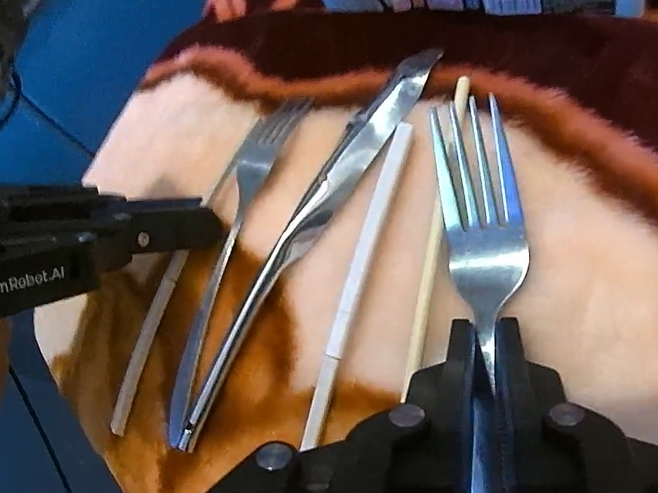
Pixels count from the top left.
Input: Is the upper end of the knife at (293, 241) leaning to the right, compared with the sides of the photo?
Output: yes
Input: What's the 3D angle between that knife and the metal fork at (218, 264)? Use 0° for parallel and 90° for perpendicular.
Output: 16 deg
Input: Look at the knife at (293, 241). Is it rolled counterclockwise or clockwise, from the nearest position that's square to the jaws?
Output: CW
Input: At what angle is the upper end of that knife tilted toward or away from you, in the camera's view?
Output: 1 deg away
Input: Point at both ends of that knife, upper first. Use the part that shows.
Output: (437, 48) and (178, 449)
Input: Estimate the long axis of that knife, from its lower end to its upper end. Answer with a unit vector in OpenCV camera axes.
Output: x=0.55, y=-0.83, z=0.05
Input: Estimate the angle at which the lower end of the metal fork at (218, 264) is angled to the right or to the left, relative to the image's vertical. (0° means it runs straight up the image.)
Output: 19 deg left
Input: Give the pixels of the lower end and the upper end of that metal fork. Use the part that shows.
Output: (173, 447) and (293, 90)
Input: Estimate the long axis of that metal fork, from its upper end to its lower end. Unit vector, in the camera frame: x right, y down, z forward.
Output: x=-0.32, y=0.93, z=-0.17
